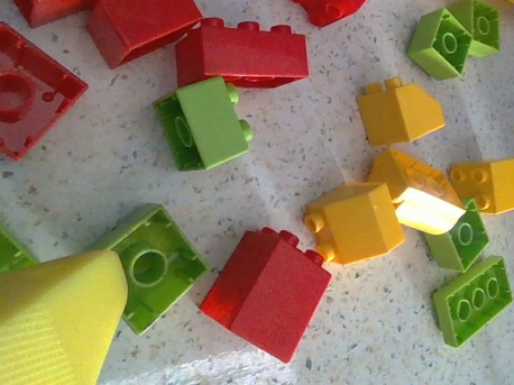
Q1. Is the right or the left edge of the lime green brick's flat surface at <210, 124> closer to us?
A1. The left edge.

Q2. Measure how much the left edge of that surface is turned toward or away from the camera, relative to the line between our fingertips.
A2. Toward the camera by 35 degrees.

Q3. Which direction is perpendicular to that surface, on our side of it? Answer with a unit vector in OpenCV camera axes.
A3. x=0.41, y=0.03, z=-0.91

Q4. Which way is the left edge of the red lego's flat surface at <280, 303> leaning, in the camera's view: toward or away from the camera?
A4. Toward the camera.

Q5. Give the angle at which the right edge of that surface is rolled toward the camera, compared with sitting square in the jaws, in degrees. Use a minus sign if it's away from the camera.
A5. -36

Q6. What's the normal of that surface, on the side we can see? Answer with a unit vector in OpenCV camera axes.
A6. x=0.43, y=0.01, z=-0.90

